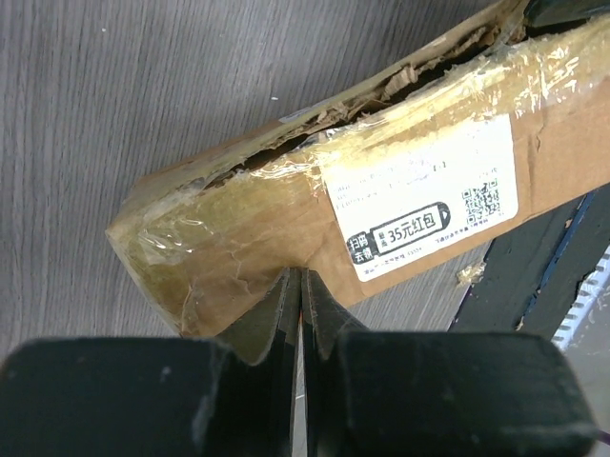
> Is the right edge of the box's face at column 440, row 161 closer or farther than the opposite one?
farther
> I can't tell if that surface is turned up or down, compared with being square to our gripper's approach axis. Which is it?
up
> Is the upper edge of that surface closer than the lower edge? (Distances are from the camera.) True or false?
true
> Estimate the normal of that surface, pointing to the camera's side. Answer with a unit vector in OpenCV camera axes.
(0.24, 0.39, -0.89)
